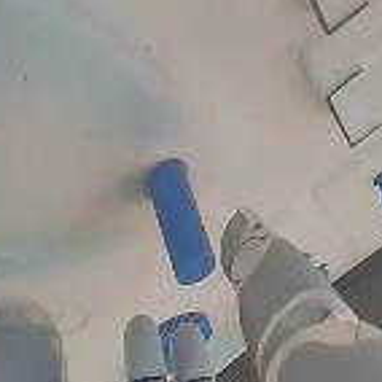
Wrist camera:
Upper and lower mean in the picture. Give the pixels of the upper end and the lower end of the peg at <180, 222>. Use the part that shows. <162, 162> and <199, 281>
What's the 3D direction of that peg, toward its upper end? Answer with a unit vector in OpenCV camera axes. [-0.31, -0.73, 0.61]
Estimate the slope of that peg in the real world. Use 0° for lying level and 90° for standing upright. 87°
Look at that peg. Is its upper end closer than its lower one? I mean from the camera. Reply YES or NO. NO
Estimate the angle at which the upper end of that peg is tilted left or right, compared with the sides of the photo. left by 17°
